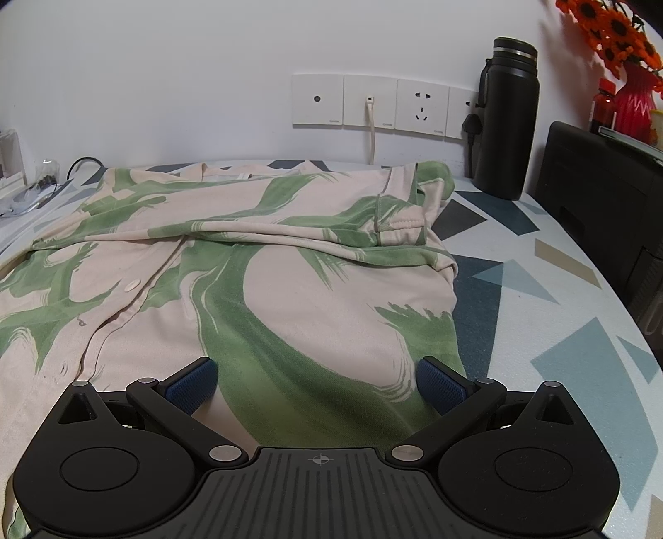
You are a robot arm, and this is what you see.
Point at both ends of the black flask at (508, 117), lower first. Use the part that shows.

(499, 197) and (508, 37)

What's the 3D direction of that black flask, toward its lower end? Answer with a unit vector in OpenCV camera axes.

(0.02, 0.86, 0.52)

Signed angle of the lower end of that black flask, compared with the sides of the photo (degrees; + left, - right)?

3

